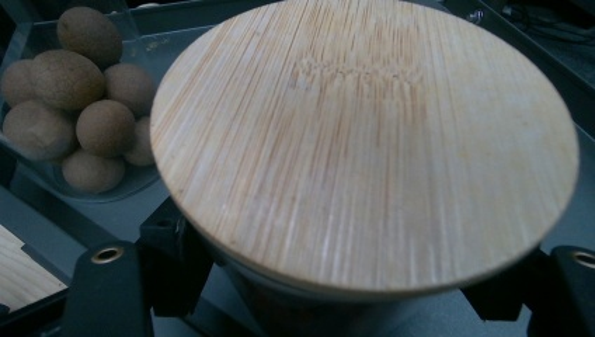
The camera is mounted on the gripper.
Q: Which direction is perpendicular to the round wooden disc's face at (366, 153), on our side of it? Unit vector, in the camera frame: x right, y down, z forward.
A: [0.01, -0.57, -0.82]
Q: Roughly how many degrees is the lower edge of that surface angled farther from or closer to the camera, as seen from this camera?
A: Closer to the camera by 38°.
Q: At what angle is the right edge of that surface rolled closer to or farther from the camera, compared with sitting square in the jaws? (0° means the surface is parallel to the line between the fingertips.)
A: 0°.
